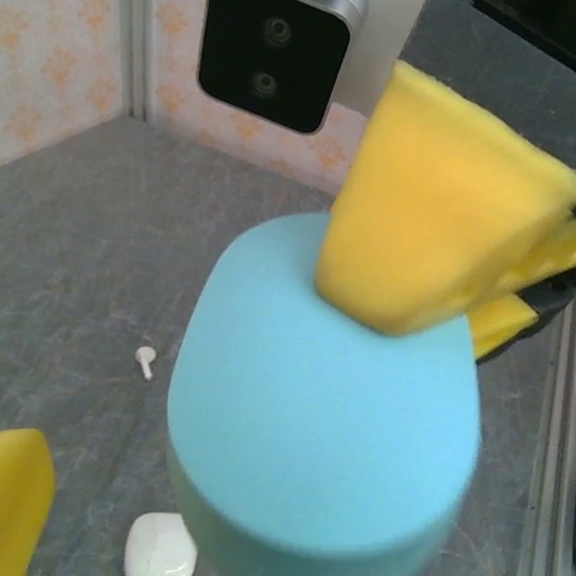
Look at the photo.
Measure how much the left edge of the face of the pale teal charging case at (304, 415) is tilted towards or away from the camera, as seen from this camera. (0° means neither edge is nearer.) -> 6° towards the camera
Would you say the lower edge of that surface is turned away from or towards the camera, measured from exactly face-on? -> Towards the camera
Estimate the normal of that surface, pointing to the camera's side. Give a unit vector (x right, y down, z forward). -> x=0.07, y=-0.66, z=-0.74
